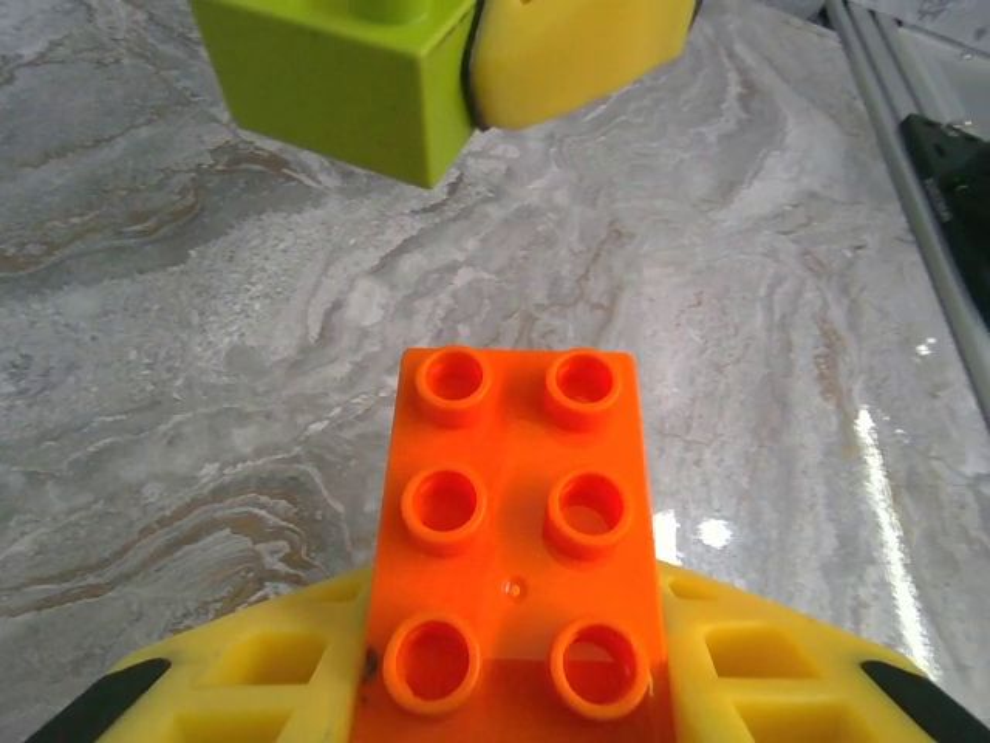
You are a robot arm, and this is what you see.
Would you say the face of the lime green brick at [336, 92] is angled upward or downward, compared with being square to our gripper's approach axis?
Down
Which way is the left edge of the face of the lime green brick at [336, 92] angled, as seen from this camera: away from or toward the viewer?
Away
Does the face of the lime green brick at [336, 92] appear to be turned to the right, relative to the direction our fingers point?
No
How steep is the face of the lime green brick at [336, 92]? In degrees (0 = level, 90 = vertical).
86°
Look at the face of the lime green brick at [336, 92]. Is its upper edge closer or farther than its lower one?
Closer
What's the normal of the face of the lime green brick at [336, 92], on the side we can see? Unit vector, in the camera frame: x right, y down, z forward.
x=-0.38, y=0.75, z=-0.54
